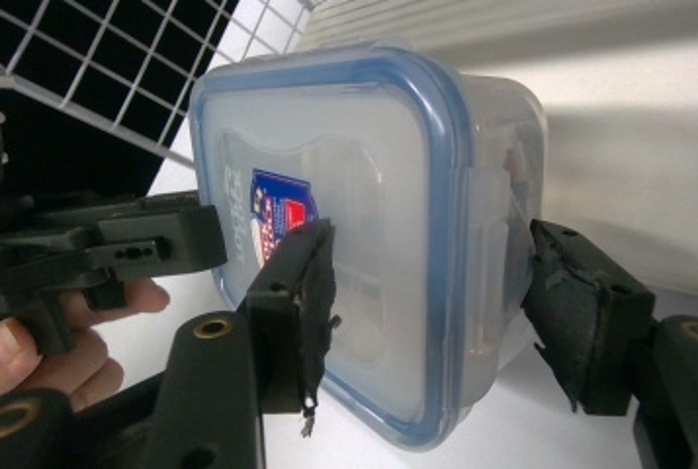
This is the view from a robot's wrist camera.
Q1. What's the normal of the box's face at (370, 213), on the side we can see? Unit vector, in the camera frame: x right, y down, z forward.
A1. (-0.76, 0.18, -0.62)

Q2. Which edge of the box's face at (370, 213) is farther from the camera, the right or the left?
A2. The left edge.

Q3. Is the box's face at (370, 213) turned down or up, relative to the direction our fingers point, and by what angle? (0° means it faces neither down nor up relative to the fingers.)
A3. 2 deg up.

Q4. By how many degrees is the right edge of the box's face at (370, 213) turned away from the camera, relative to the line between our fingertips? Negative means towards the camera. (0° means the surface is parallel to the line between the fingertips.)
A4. -45

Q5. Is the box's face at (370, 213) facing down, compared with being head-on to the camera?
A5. Yes.

